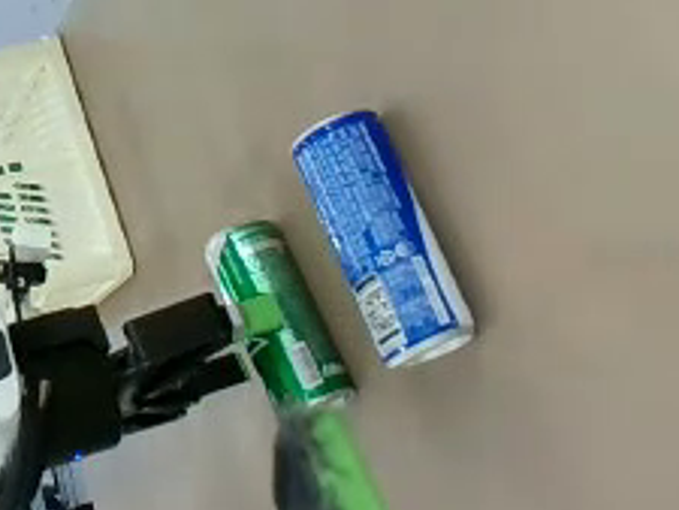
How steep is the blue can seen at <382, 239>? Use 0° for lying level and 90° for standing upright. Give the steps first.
Ends: upper <328, 121>; lower <432, 358>
Axis, lower to upper (right, down, forward): x=-0.39, y=-0.89, z=0.23
Up: x=-0.82, y=0.23, z=-0.52
Result: 1 deg
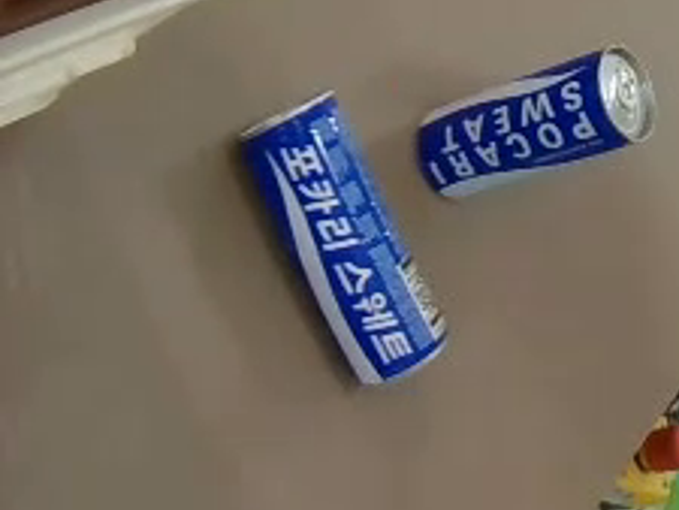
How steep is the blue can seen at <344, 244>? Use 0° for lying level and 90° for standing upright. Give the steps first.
Ends: lower <405, 376>; upper <289, 110>
Axis, upper to lower (right, down, forward): x=0.41, y=0.90, z=0.15
Up: x=0.66, y=-0.20, z=-0.73
Result: 1 deg
